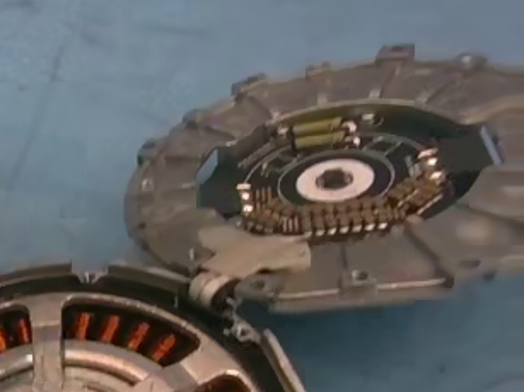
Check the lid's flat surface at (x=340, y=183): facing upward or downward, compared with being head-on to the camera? Up
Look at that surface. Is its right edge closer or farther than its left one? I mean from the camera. Farther
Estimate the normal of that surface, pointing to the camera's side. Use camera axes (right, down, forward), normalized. [0.16, -0.70, -0.70]
